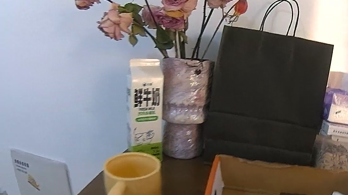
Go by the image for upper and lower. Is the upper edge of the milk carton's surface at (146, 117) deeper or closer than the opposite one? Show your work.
Normal (right, down, forward): [0.33, 0.17, -0.93]
Result: Closer.
